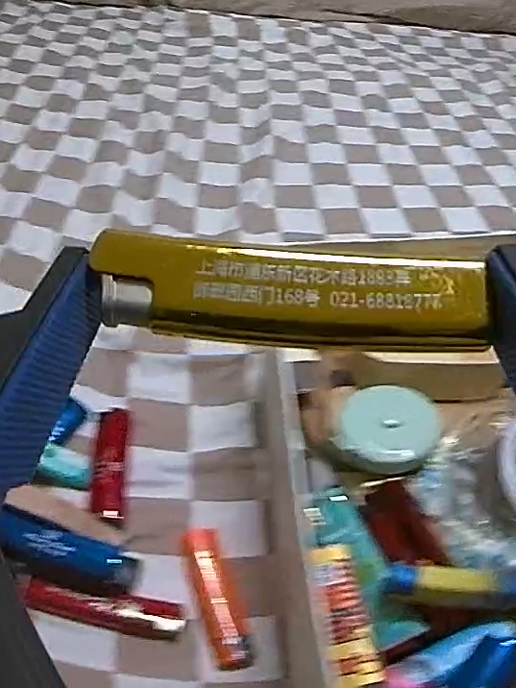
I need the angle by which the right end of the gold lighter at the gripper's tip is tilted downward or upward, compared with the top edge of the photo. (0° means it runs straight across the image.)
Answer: 6° down.
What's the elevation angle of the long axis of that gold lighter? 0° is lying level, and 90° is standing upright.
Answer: 1°.
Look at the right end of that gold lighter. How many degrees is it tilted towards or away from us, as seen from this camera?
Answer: 3° away.
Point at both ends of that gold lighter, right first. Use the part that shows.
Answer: (491, 311) and (86, 272)
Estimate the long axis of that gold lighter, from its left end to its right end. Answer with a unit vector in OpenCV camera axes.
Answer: x=0.99, y=0.11, z=0.00
